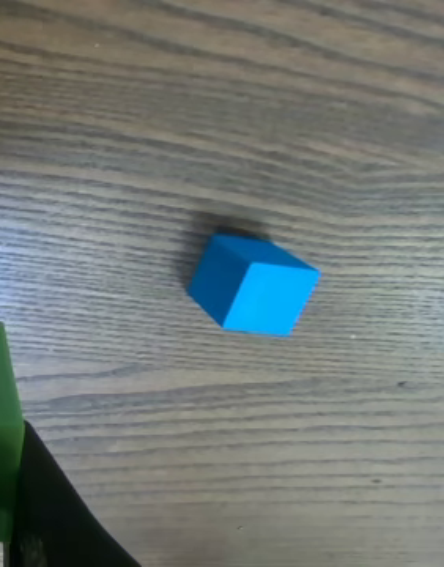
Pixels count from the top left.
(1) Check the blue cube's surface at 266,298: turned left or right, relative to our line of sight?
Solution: Right
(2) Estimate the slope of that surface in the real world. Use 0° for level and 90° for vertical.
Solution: 2 degrees
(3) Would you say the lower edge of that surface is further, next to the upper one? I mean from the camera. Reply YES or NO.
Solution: YES
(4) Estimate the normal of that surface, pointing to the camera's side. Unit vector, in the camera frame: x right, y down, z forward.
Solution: (0.45, 0.42, -0.78)
